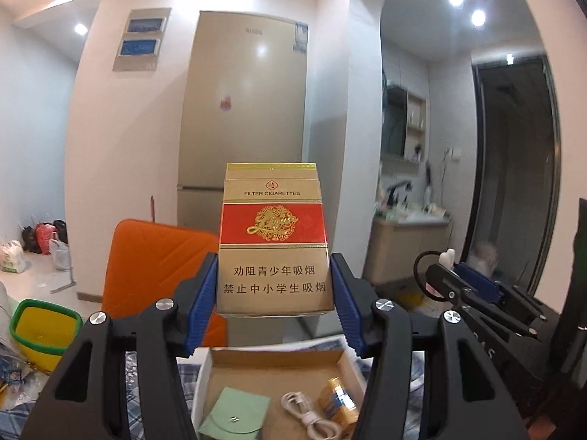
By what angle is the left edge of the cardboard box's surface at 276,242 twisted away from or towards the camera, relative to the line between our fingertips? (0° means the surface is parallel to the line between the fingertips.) 1° towards the camera
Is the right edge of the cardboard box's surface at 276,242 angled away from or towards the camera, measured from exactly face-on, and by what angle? 2° away from the camera
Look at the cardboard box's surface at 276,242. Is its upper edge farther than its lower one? yes
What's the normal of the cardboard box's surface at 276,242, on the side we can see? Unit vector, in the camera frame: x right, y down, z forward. [0.10, -0.42, -0.90]
